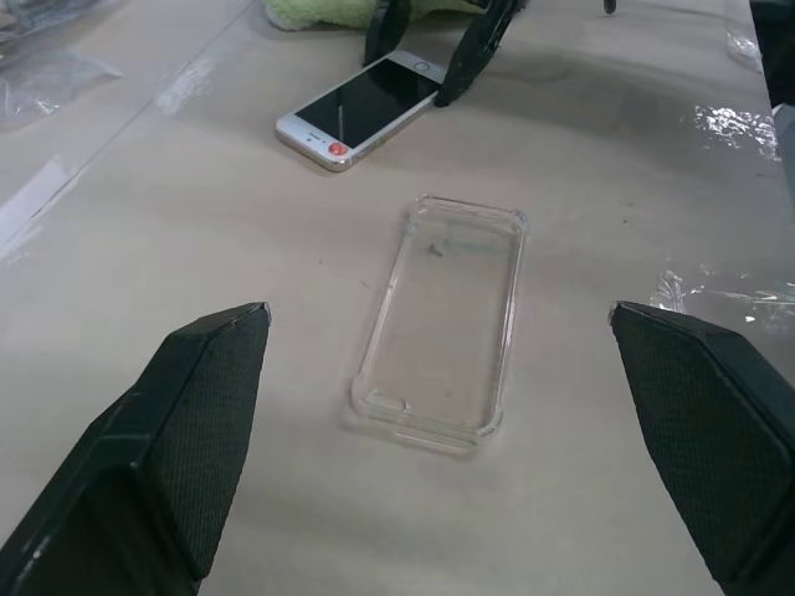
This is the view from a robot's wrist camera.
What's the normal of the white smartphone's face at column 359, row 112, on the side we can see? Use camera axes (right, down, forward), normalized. x=0.02, y=-0.55, z=-0.84
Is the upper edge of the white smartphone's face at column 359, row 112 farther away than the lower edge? Yes.
